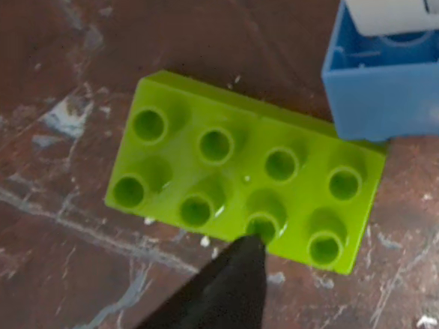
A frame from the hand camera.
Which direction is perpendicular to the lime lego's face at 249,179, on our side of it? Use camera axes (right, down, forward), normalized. [-0.38, 0.32, -0.87]
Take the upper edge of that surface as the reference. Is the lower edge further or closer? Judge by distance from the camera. Further.
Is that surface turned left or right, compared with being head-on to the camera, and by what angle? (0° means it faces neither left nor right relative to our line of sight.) 21 degrees left.
